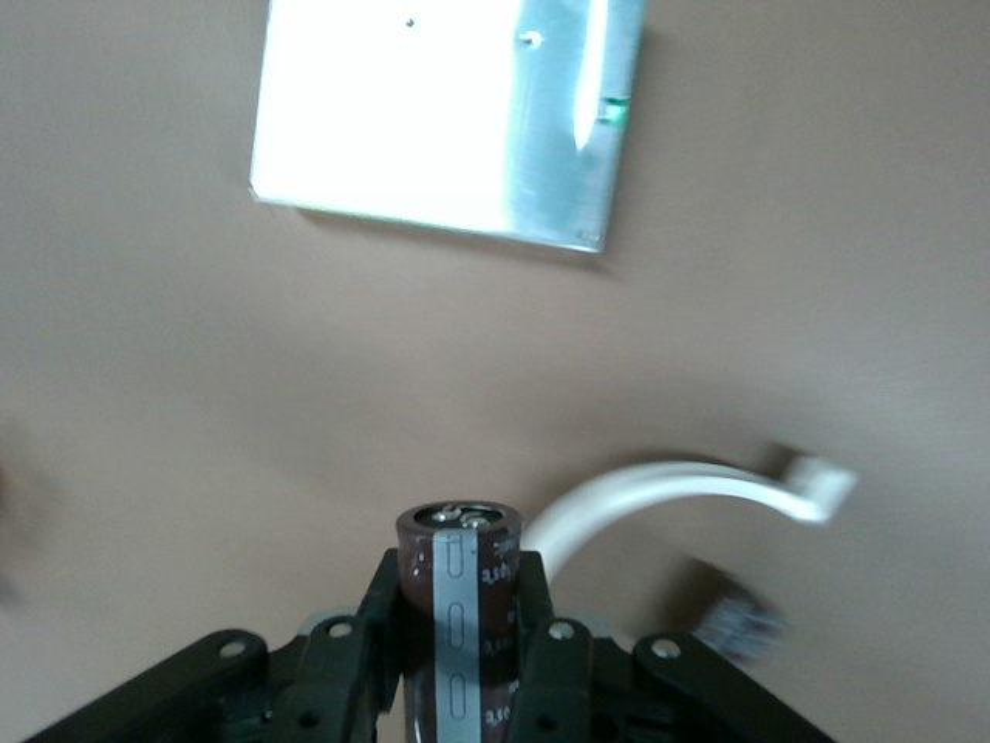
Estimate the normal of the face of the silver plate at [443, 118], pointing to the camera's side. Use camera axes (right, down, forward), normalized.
[-0.07, 0.15, -0.99]
